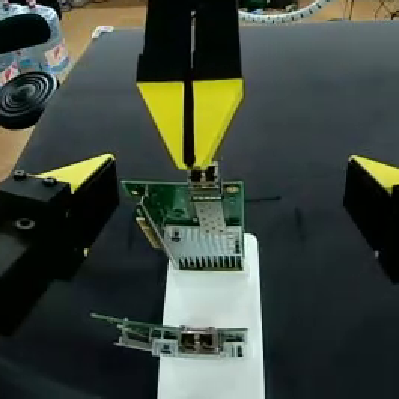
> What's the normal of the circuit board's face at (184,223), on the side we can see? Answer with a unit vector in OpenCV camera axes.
[-0.06, 0.83, -0.55]
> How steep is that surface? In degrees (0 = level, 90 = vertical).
86 deg
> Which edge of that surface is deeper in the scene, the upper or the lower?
lower
